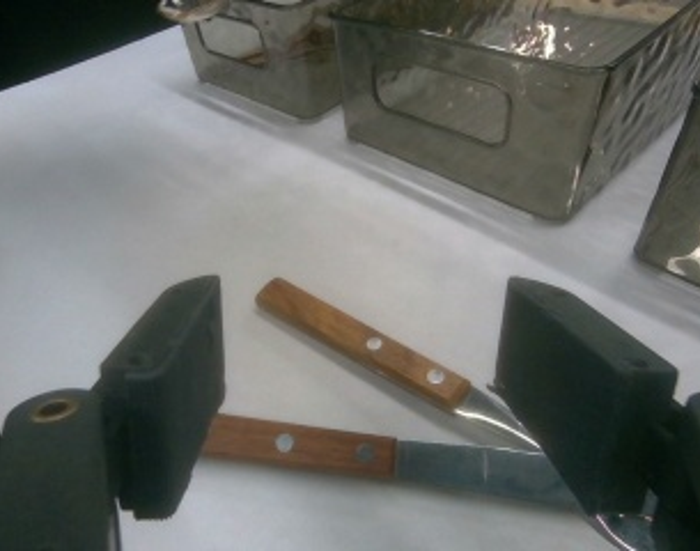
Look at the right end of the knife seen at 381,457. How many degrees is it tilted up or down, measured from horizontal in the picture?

Down by 8 degrees.

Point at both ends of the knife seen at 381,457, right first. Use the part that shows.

576,485 and 206,432

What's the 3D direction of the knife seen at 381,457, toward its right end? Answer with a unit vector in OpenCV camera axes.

x=0.99, y=0.07, z=-0.14

